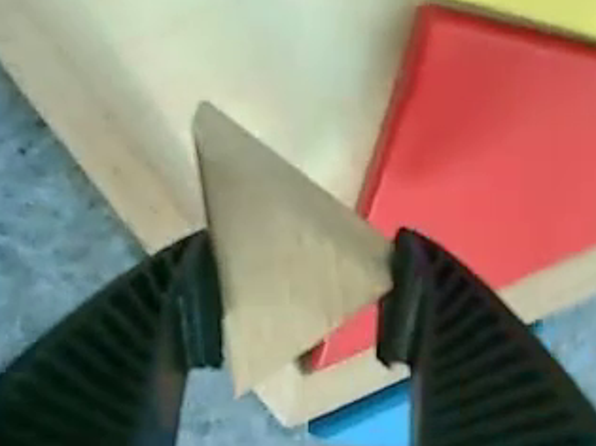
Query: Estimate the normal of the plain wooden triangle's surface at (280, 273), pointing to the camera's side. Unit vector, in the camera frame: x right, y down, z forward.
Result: [-0.16, 0.34, -0.93]
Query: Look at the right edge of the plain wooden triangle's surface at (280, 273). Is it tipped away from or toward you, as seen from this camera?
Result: Toward.
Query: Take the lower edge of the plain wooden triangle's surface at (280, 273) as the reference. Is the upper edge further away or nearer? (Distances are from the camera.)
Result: Nearer.
